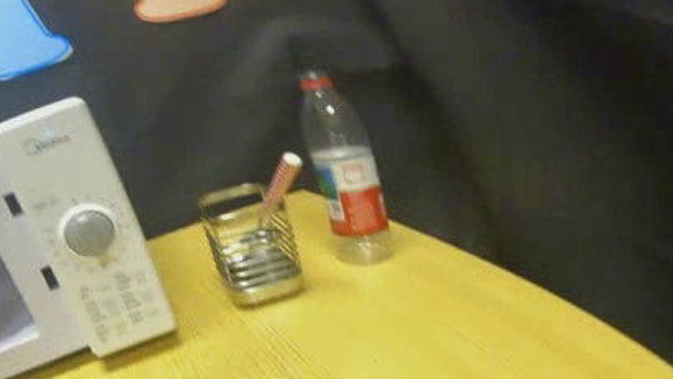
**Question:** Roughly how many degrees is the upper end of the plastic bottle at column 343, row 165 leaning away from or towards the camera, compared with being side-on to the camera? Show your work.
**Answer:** Ends: upper column 309, row 70; lower column 368, row 263
Axis, lower to upper (right, down, forward): x=-0.20, y=-0.98, z=-0.07
Result: Towards the camera by 2°

